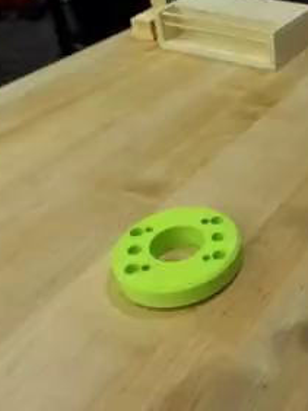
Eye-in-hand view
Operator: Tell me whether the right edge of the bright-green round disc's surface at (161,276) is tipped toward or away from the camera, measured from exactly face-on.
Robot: toward
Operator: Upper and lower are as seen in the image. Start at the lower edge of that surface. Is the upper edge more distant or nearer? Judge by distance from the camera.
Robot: more distant
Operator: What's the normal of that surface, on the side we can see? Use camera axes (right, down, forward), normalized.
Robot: x=-0.19, y=-0.78, z=-0.60
